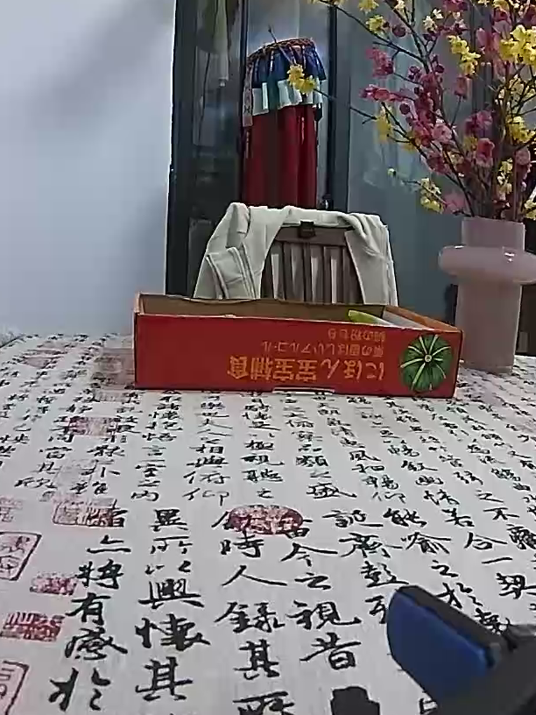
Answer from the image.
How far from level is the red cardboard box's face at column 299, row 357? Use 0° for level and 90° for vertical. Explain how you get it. Normal (right, down, forward): [0.17, 0.23, -0.96]
Up: [0.07, -0.98, -0.17]
Result: 87 deg
